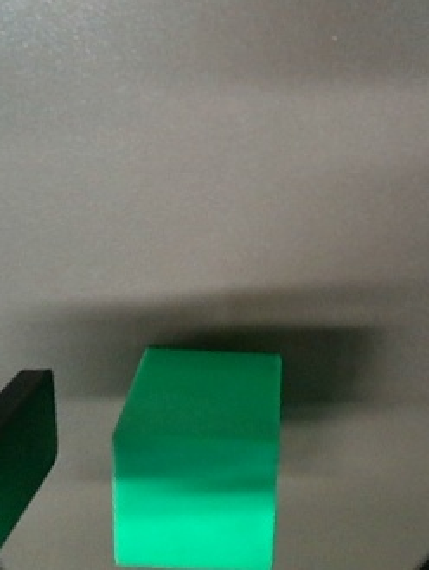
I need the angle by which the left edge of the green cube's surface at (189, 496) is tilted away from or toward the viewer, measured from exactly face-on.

10° away

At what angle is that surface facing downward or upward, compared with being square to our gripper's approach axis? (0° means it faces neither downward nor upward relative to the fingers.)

3° down

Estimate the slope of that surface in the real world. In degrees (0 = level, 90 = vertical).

6°

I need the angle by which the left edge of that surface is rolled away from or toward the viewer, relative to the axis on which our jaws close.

1° away

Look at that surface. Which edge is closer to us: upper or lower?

Upper

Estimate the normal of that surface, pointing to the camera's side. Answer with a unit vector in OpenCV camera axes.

x=-0.13, y=0.31, z=-0.94

